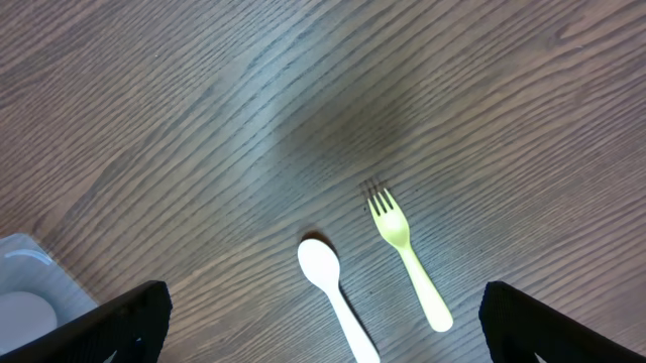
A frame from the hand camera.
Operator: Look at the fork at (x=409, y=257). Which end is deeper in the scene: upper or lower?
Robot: Lower
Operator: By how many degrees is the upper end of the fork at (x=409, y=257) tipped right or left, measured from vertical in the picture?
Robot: 27 degrees left
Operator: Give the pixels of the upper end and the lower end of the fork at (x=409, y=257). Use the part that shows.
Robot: (x=375, y=193) and (x=447, y=330)
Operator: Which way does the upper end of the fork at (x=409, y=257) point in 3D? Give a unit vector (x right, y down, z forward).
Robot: (-0.47, -0.85, -0.24)
